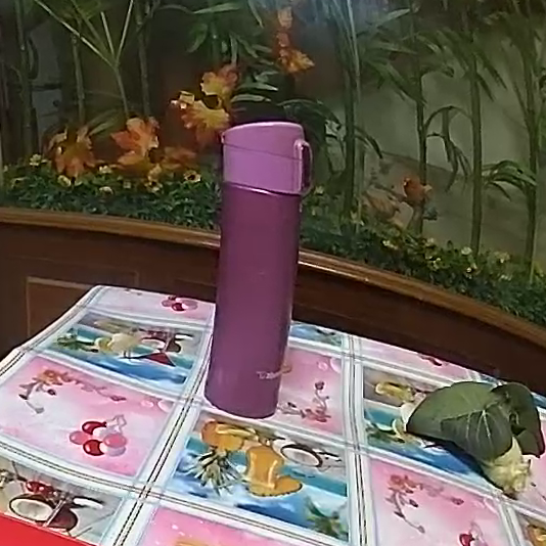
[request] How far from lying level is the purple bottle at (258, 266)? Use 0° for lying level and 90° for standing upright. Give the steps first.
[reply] Ends: upper (264, 117); lower (237, 414)
Axis, lower to upper (right, down, forward): x=0.16, y=-0.96, z=-0.21
Up: x=0.21, y=-0.96, z=-0.20
Result: 87 degrees.
